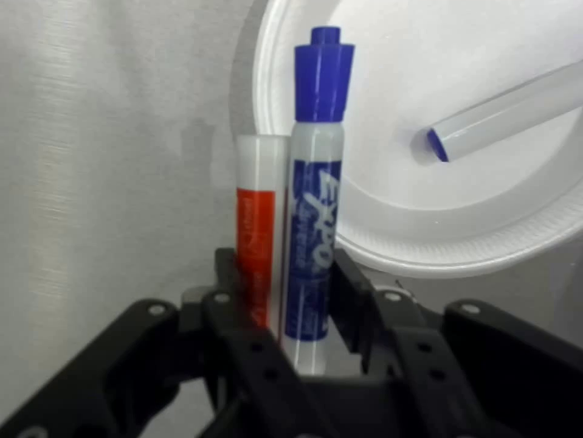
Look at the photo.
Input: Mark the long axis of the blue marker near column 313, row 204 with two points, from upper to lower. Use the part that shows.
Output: column 327, row 27 and column 299, row 373
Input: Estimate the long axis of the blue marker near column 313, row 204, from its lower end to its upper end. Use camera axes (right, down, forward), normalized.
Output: (0.07, -0.97, -0.22)
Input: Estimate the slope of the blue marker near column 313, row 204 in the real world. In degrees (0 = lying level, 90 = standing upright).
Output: 7 degrees
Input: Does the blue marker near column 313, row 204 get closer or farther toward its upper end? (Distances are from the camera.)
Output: closer
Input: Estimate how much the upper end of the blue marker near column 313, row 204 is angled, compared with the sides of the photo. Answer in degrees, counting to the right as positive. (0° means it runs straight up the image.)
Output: 5
